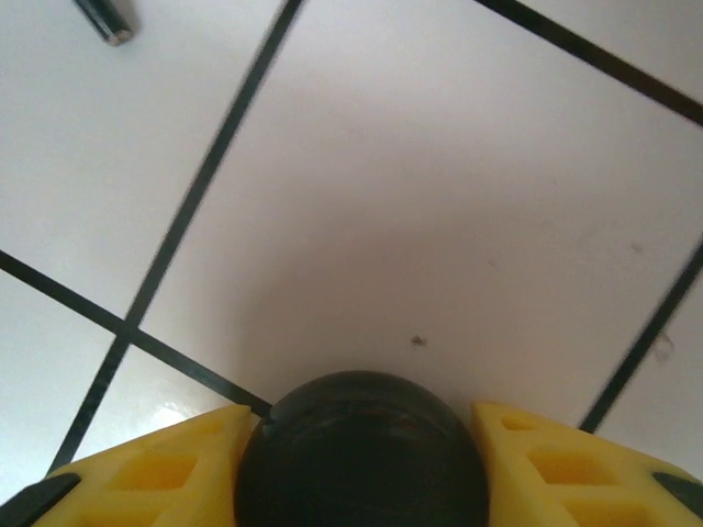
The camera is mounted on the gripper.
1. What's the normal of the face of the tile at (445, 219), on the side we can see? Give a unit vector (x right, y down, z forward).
x=-0.06, y=0.09, z=-0.99
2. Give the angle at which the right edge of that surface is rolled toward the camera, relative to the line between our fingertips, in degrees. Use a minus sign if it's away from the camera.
3
